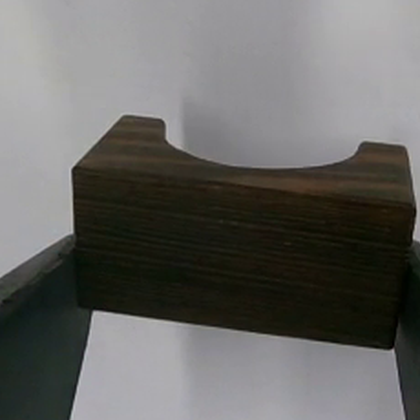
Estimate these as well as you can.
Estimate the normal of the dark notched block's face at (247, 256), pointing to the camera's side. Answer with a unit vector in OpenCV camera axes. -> x=-0.18, y=0.39, z=-0.90
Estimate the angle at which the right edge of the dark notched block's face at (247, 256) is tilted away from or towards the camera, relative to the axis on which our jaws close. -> 6° towards the camera
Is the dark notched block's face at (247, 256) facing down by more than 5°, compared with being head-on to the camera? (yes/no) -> yes
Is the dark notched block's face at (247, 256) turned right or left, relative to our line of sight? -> left
